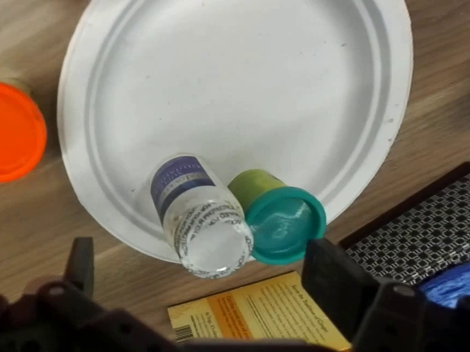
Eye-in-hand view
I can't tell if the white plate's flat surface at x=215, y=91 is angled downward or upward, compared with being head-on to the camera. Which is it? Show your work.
Normal (right, down, forward): (0.33, 0.42, -0.84)
Result: Downward.
